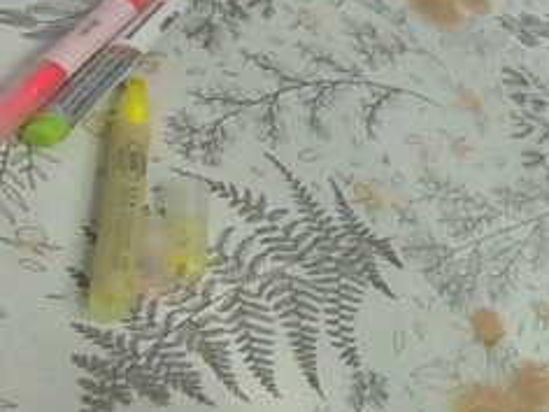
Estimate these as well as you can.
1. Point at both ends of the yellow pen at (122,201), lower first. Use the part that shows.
(108,322) and (136,79)
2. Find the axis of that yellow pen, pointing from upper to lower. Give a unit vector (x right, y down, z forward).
(-0.04, 0.79, -0.61)
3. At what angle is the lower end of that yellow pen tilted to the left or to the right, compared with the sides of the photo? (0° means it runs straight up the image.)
7° left.
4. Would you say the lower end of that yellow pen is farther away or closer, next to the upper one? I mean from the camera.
Closer.
